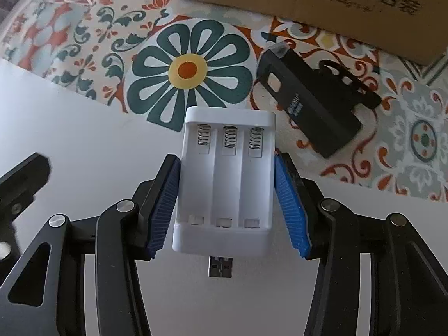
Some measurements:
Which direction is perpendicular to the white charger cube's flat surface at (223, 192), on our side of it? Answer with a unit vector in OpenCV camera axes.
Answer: (-0.01, -0.14, -0.99)
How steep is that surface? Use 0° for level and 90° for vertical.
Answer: 4°
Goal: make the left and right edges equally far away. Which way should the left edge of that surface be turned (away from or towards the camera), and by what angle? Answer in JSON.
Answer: {"turn": "towards", "degrees": 1}
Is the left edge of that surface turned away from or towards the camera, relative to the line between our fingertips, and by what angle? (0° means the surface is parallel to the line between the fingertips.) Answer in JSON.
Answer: {"direction": "none", "degrees": 0}
